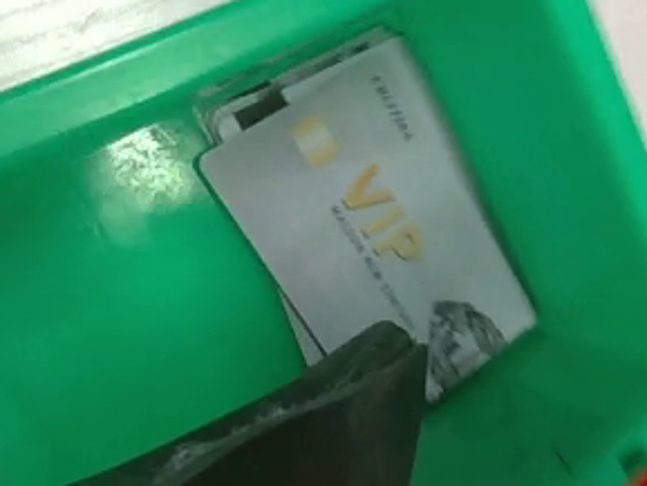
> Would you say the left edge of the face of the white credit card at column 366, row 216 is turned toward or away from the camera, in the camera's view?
Toward the camera.
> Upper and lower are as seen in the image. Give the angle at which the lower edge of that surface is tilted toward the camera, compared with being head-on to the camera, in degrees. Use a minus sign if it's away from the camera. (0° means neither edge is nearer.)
-3
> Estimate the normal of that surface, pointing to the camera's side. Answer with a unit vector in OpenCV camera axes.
x=0.24, y=0.07, z=-0.97
